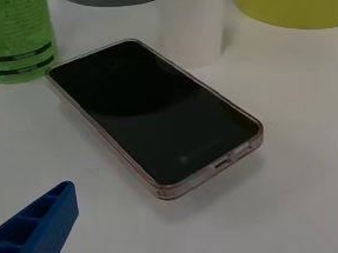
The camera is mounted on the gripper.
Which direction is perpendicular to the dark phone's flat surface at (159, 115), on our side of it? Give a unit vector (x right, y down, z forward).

(-0.09, -0.77, -0.63)

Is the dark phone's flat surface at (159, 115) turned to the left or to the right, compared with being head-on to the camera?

left

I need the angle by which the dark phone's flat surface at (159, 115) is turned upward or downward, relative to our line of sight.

up by 52 degrees

